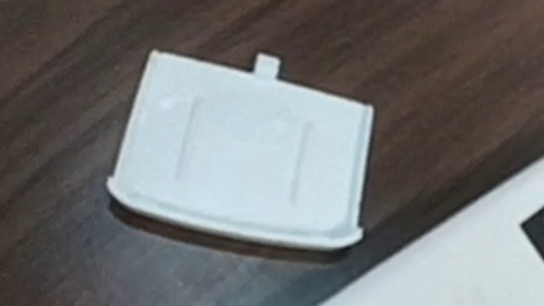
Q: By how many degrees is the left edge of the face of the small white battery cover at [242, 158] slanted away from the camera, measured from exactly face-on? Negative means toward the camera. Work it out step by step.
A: Normal (right, down, forward): [0.16, -0.42, -0.90]
Result: -7
